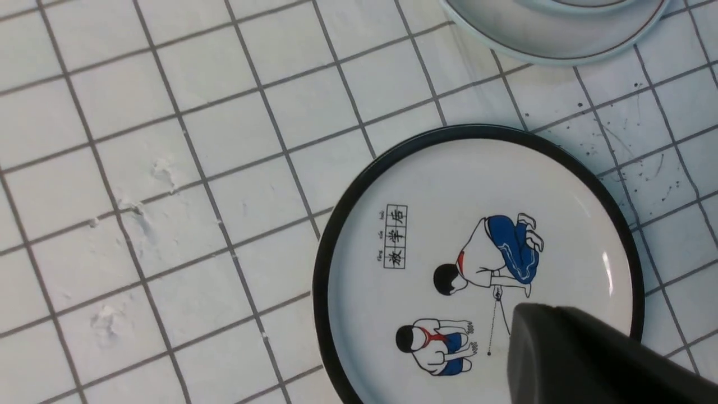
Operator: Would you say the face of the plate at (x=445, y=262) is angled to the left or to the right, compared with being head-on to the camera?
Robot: right
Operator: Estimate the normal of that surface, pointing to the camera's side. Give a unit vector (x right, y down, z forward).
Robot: [0.15, -0.07, -0.99]
